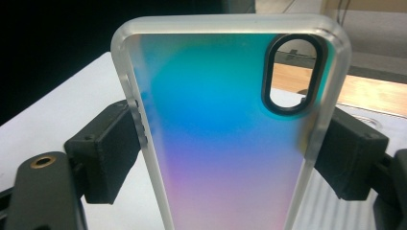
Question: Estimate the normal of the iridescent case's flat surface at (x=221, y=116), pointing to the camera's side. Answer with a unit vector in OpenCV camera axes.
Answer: (-0.12, 0.53, -0.84)

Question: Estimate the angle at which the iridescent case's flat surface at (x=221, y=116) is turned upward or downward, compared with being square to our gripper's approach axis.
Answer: 15 deg down

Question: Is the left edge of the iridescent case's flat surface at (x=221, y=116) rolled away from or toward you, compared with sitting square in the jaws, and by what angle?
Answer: 7 deg away

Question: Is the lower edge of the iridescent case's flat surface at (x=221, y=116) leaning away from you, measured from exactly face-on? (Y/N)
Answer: Y

